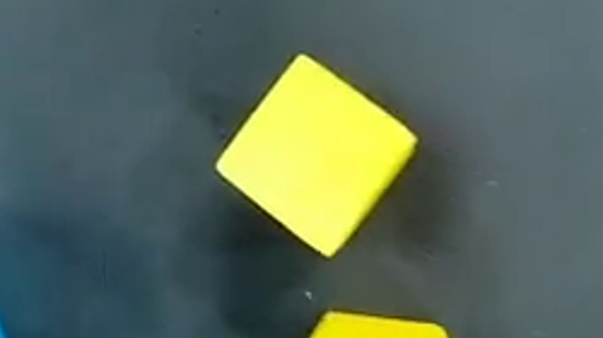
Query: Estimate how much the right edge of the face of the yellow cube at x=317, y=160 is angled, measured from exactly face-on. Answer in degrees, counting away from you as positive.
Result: -6
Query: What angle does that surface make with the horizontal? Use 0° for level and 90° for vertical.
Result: 3 deg
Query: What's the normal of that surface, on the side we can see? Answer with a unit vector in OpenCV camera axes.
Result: [-0.14, -0.05, -0.99]
